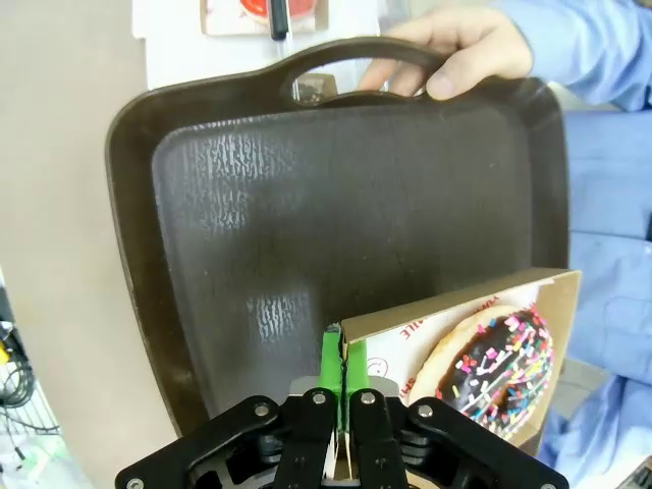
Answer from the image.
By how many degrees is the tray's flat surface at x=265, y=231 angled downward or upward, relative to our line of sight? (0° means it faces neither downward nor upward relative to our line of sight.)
Down by 3 deg
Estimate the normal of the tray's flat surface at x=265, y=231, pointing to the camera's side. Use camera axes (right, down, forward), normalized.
[0.20, 0.08, -0.98]
